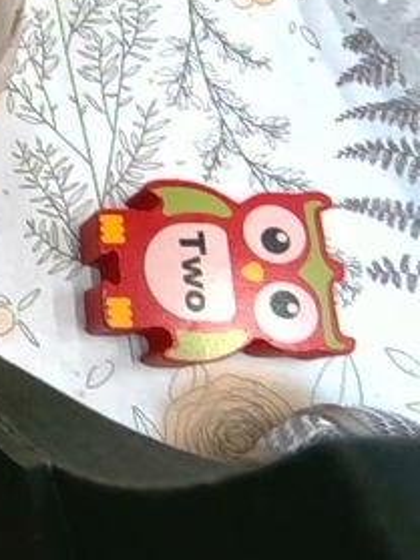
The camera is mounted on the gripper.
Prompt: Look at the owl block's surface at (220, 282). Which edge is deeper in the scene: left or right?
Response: right

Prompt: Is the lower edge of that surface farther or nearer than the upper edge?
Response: nearer

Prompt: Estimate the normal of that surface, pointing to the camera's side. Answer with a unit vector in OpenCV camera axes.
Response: (0.41, -0.19, -0.89)

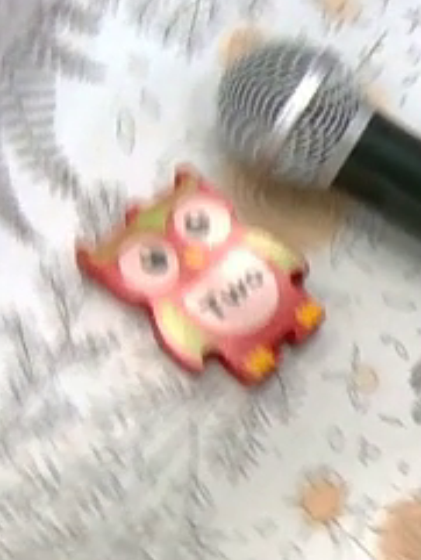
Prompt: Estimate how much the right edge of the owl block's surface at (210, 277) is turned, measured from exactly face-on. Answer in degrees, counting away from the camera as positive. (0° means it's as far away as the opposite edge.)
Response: 4

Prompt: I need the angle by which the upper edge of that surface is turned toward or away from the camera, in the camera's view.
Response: away by 16 degrees

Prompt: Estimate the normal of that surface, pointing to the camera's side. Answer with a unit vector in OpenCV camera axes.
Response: (0.07, -0.27, -0.96)

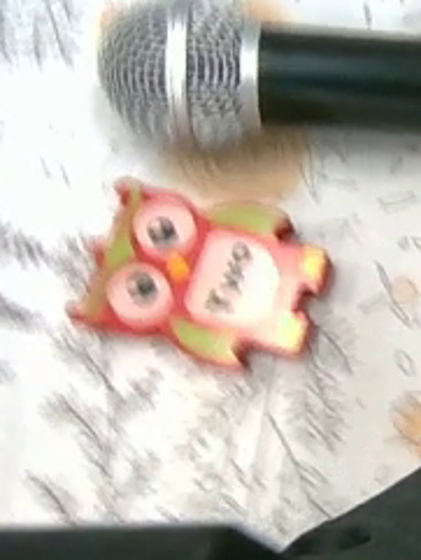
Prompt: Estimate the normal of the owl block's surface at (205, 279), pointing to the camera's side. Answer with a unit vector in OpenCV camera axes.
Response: (-0.18, -0.18, -0.97)

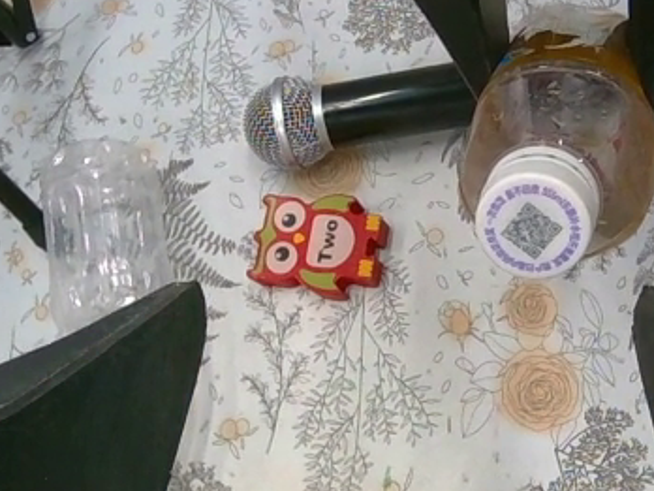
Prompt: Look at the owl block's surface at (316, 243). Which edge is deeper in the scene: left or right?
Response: left

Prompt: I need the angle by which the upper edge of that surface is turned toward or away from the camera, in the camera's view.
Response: away by 16 degrees

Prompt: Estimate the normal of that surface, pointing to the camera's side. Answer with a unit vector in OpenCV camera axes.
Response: (-0.30, -0.26, -0.92)

